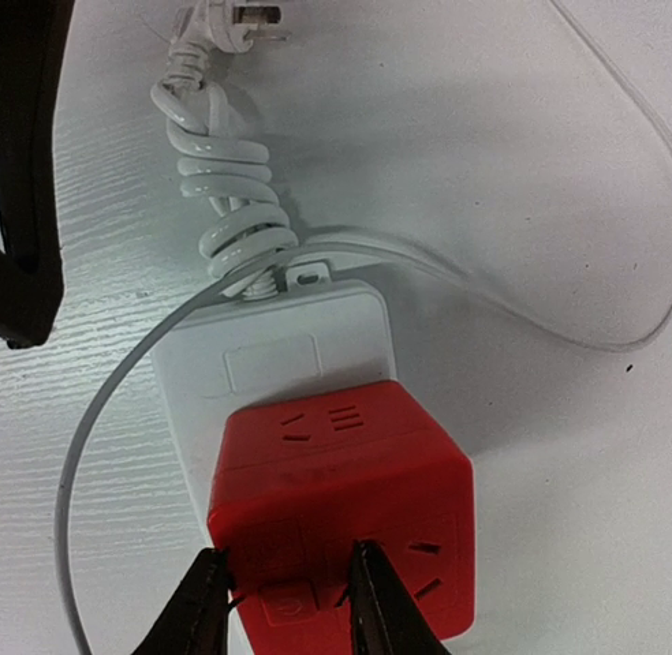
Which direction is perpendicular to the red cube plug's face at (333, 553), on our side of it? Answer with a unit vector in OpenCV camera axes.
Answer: (0.16, 0.11, -0.98)
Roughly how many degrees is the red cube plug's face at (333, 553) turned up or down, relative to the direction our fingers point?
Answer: 20 degrees up.
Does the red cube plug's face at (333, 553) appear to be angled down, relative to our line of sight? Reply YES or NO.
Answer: YES
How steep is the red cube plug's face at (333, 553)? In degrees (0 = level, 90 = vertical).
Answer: 4 degrees.
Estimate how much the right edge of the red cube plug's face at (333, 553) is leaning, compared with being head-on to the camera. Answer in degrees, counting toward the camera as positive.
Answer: -10
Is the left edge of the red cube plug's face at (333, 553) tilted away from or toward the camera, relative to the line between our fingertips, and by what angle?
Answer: 3 degrees toward the camera.
